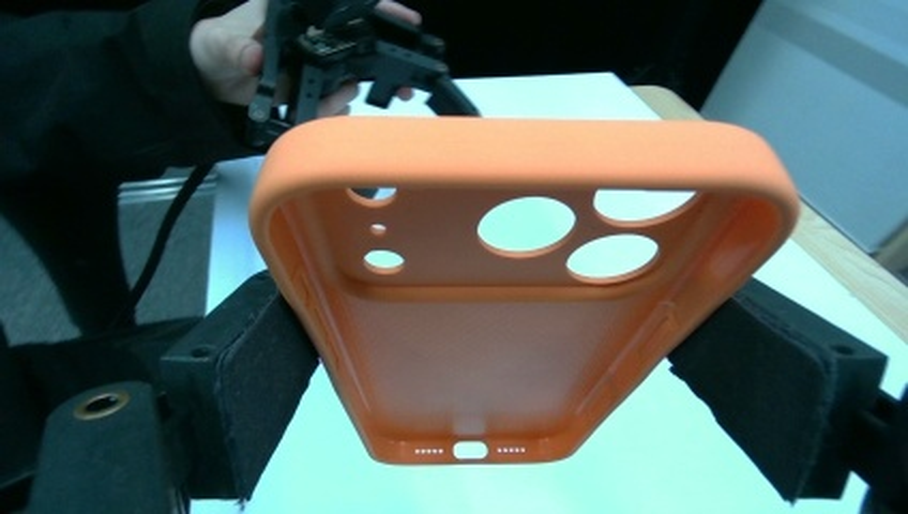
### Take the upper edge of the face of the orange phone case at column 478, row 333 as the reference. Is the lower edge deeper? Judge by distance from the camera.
yes

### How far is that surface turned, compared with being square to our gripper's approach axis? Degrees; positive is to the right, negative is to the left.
1

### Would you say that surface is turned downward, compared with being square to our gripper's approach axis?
yes

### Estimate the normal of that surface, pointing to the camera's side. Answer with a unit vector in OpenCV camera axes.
x=0.01, y=0.77, z=-0.63

